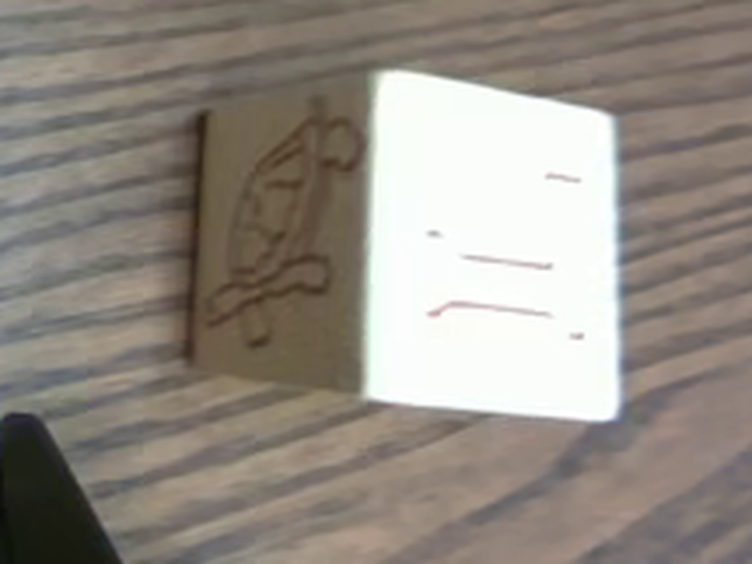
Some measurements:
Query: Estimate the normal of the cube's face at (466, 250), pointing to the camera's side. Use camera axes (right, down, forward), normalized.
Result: [0.66, 0.01, -0.75]
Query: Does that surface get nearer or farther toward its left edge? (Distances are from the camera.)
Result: nearer
